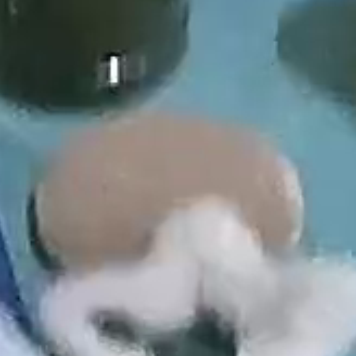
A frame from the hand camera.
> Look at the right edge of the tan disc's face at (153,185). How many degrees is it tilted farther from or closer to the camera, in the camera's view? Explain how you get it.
Normal (right, down, forward): [-0.04, -0.64, -0.77]
Result: 4 degrees closer to the camera
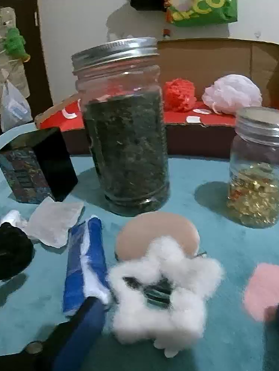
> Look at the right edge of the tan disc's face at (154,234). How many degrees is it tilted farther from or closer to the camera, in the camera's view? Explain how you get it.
Normal (right, down, forward): [-0.18, -0.81, -0.56]
Result: 11 degrees closer to the camera
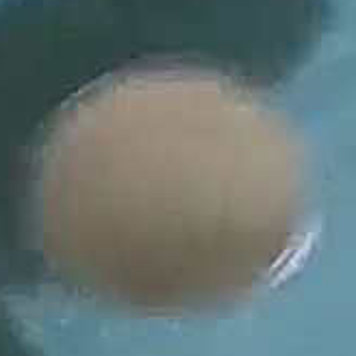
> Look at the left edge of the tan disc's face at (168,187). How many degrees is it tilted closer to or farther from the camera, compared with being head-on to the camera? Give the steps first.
Normal (right, down, forward): [-0.01, -0.04, -1.00]
Result: 1 degree farther from the camera
